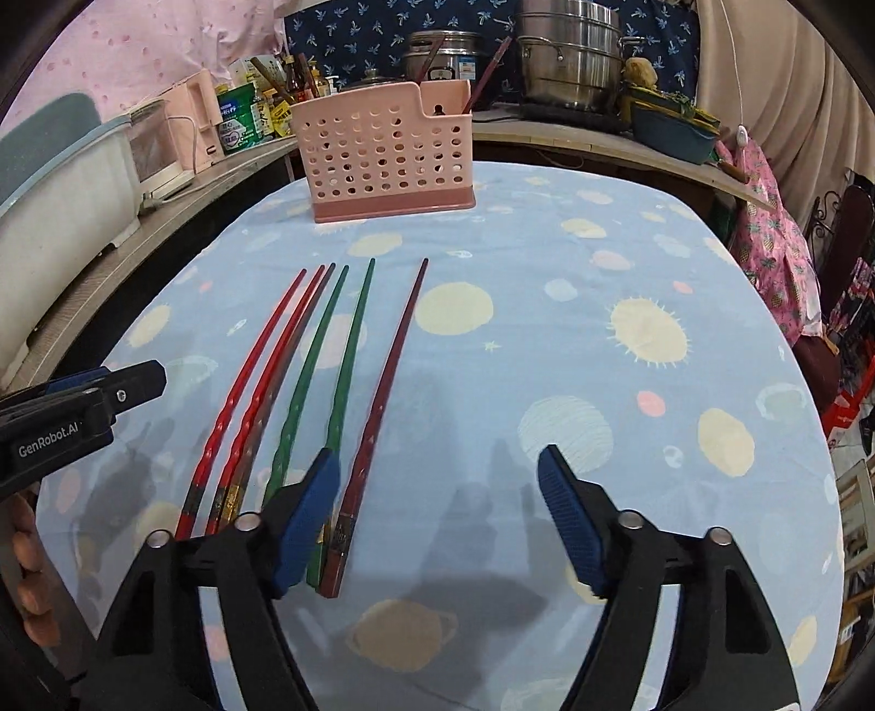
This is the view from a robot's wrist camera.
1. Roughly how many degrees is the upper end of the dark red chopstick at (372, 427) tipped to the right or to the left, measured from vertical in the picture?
16 degrees to the right
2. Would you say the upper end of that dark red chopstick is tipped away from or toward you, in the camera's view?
away from me
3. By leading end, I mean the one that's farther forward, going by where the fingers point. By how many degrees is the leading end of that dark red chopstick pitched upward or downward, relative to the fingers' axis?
35 degrees upward
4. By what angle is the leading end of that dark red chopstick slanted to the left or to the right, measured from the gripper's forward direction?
10 degrees to the right
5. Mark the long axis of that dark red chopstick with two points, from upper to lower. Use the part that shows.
(426, 258) and (327, 597)
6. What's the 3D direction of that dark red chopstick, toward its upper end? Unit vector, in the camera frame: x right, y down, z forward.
(0.15, -0.73, 0.66)
